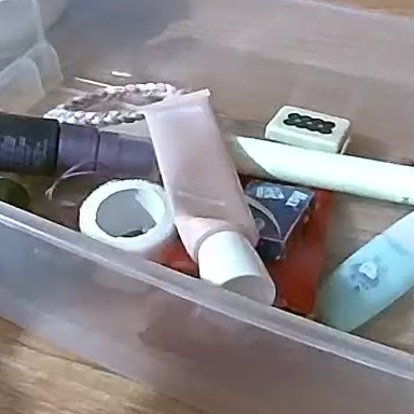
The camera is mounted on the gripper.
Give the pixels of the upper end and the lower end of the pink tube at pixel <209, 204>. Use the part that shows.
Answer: <168, 95> and <251, 313>
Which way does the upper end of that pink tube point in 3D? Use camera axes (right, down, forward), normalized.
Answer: [-0.19, -0.51, 0.84]
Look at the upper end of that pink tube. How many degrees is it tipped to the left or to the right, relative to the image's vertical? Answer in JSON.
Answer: {"direction": "left", "degrees": 21}
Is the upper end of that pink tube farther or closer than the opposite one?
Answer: Farther
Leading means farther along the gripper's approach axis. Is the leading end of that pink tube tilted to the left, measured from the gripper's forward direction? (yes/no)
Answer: Yes
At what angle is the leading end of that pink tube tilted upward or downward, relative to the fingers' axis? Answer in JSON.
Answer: {"direction": "up", "degrees": 10}
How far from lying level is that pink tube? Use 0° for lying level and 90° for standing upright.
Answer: 12°
